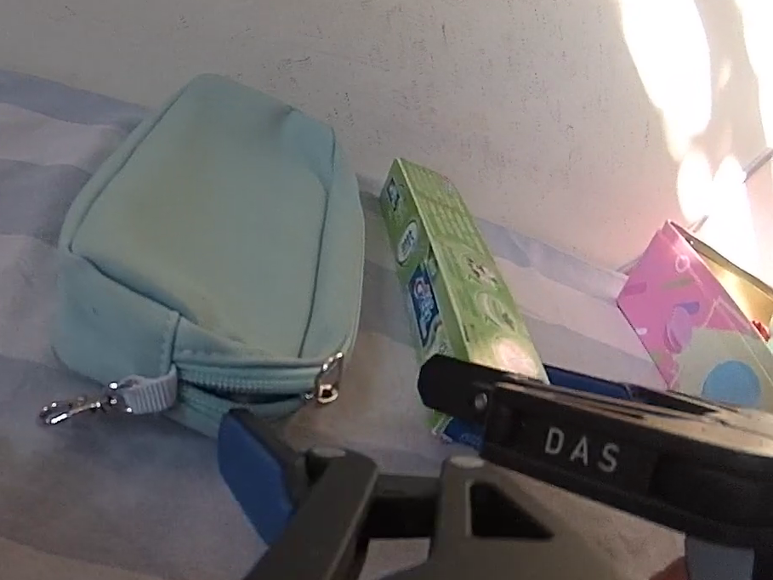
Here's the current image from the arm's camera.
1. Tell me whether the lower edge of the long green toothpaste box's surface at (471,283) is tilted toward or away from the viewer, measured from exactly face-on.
Toward the viewer.
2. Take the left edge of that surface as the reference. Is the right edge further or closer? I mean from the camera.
Further.
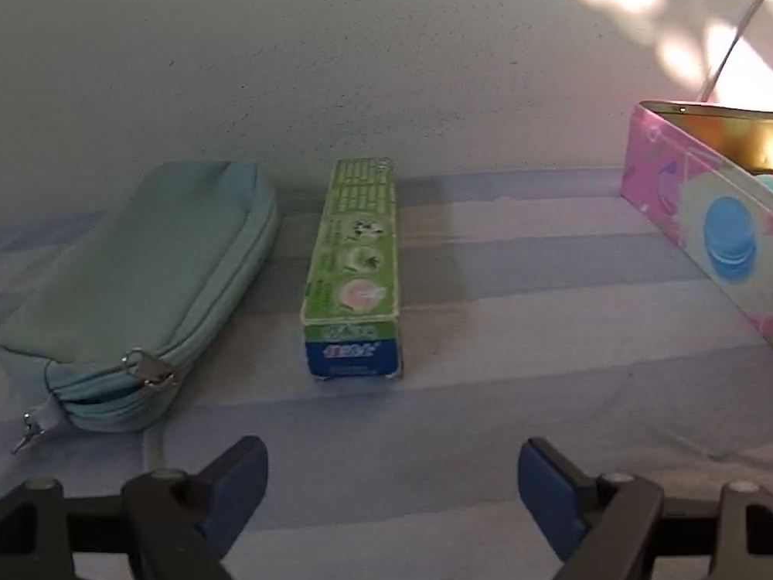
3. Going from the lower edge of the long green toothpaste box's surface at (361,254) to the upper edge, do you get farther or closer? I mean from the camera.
Farther.
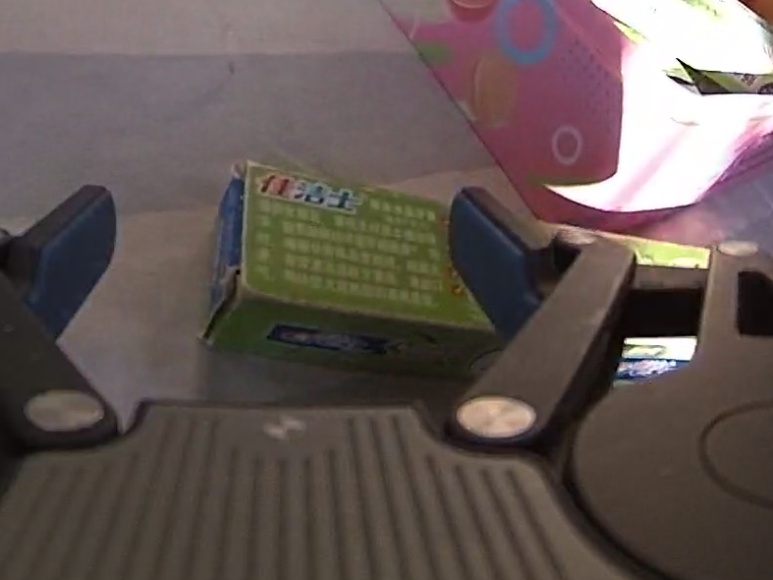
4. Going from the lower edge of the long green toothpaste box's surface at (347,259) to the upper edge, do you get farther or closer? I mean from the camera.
Farther.
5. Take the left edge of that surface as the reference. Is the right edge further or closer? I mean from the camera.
Further.
